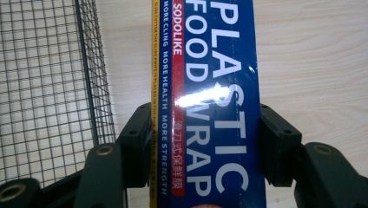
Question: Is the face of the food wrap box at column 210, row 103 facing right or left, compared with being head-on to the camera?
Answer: right

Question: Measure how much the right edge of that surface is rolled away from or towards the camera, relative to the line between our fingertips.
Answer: away by 8 deg

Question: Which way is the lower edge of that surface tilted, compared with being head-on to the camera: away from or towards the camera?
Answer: towards

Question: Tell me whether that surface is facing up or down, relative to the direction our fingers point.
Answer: up

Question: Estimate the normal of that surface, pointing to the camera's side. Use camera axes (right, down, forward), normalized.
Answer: x=0.15, y=-0.18, z=-0.97

